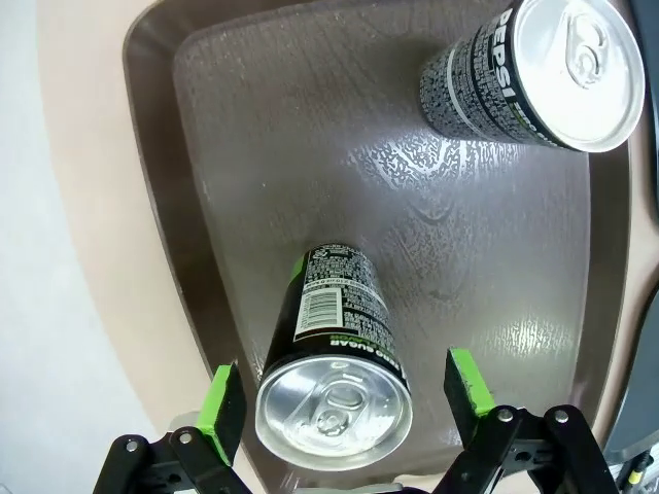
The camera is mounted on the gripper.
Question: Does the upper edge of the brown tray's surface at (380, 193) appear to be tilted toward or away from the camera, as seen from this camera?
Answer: Toward

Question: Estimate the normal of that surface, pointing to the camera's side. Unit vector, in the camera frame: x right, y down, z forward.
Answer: [-0.01, 0.30, -0.95]

